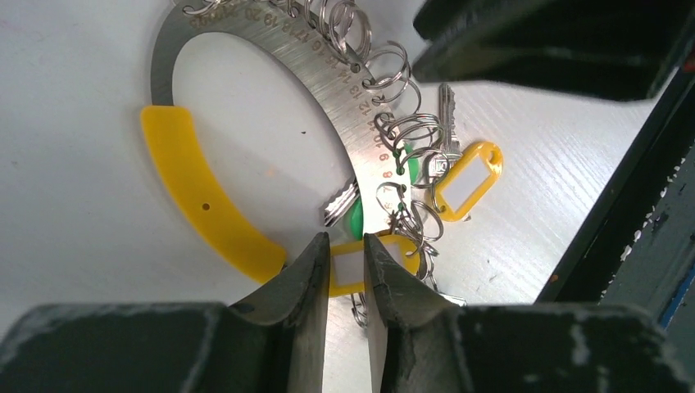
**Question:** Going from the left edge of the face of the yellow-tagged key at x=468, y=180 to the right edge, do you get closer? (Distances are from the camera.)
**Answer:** nope

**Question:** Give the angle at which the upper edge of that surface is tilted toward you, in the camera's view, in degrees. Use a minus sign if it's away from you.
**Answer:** 5

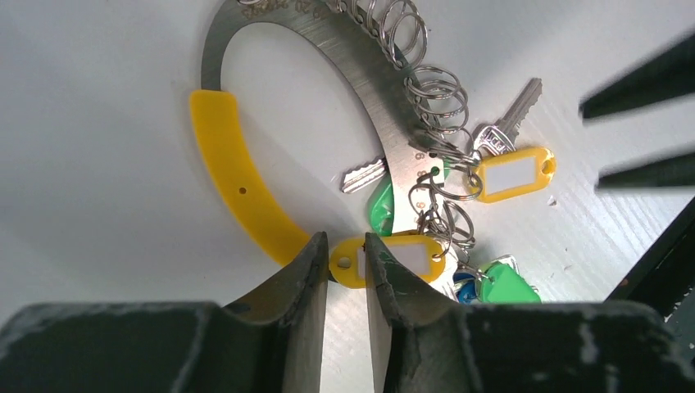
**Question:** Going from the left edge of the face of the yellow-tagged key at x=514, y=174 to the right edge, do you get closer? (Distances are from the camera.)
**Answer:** nope

